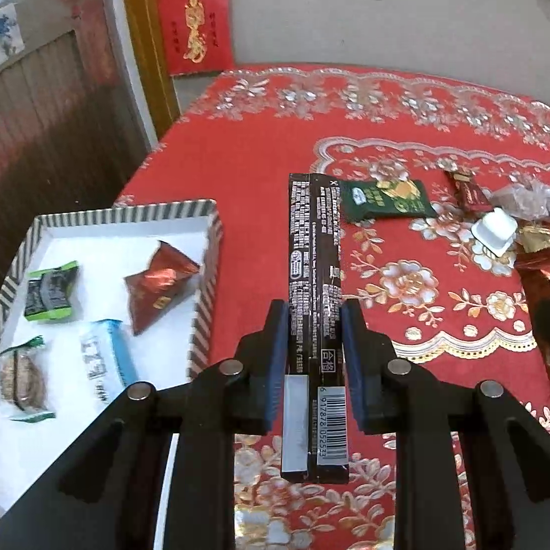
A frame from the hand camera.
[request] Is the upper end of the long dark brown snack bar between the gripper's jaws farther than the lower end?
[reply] Yes.
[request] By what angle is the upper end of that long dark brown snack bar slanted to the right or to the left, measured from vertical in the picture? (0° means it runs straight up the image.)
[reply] To the left by 1°.
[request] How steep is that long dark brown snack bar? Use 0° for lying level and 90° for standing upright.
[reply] 10°.
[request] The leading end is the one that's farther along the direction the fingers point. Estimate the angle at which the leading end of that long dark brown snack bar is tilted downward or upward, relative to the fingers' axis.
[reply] Upward by 44°.
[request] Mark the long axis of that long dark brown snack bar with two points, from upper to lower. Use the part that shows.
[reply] column 312, row 174 and column 318, row 483
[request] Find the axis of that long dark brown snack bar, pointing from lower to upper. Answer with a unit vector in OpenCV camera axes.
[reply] x=0.04, y=-0.92, z=0.38
